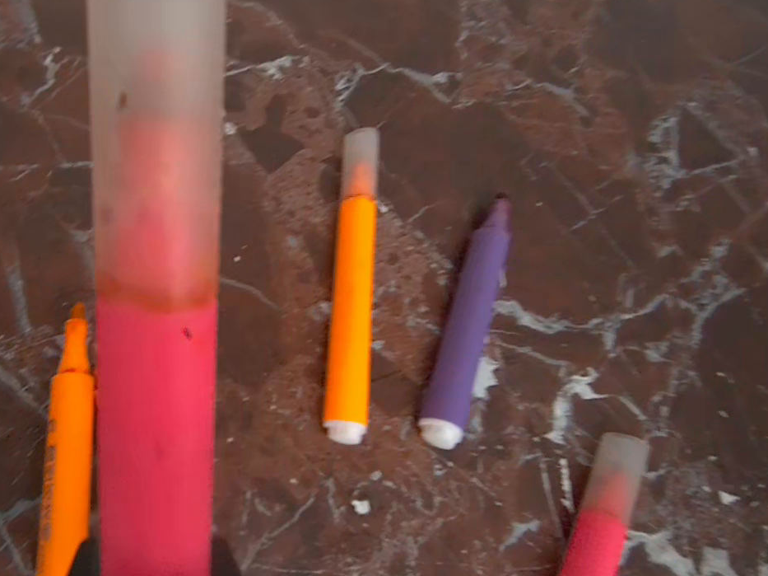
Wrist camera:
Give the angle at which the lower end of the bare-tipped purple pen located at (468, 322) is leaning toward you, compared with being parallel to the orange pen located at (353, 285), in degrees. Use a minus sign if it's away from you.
9

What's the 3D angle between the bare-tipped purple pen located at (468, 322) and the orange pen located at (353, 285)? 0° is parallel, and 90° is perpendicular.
16°

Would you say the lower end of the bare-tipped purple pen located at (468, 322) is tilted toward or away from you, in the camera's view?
toward me

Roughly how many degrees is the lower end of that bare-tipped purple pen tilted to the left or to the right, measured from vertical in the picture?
15° to the left

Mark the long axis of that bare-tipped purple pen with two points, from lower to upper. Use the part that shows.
(434, 446) and (502, 196)

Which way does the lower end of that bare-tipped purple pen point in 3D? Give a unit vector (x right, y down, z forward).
[-0.29, 0.79, -0.54]

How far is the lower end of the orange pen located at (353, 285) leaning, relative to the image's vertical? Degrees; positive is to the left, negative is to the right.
4

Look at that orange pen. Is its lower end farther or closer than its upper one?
closer

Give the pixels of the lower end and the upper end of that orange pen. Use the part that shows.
(341, 443) and (364, 128)

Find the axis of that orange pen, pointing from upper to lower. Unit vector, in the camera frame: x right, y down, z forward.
[-0.05, 0.90, -0.43]

